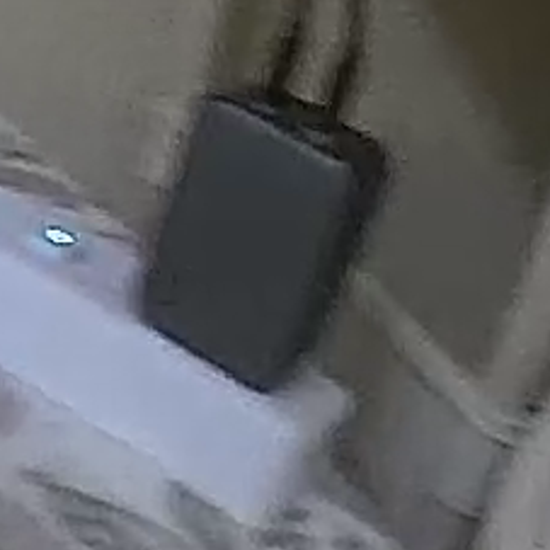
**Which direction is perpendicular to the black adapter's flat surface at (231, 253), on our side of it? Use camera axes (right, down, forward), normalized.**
x=-0.24, y=0.28, z=-0.93

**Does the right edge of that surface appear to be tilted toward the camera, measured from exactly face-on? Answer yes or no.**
Yes

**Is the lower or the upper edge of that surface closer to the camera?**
Upper

